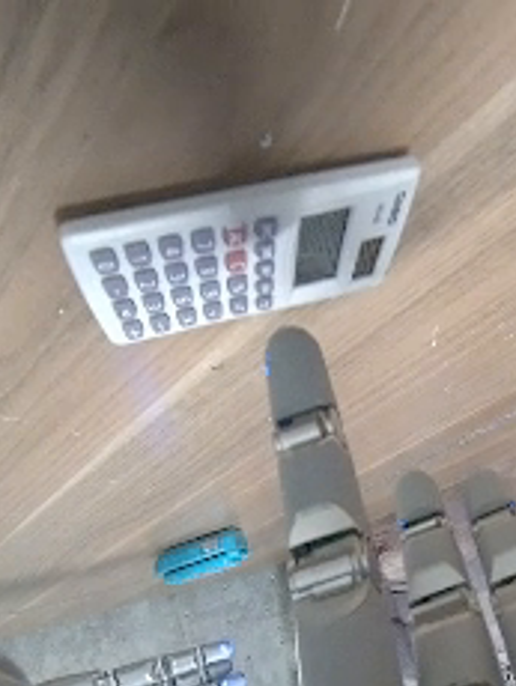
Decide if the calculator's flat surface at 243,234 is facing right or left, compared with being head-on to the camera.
Right.
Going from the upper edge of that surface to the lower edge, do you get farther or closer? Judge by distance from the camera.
Farther.
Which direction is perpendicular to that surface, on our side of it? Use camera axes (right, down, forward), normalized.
x=0.26, y=0.89, z=-0.39
